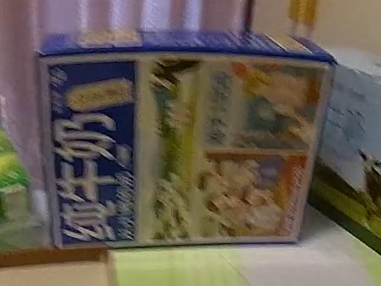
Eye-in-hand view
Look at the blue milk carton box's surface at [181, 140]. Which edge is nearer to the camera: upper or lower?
upper
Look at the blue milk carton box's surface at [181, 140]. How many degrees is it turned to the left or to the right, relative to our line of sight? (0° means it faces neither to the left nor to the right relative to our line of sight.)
right by 7°
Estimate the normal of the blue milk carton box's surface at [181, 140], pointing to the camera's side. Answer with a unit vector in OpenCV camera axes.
x=0.13, y=0.40, z=-0.91
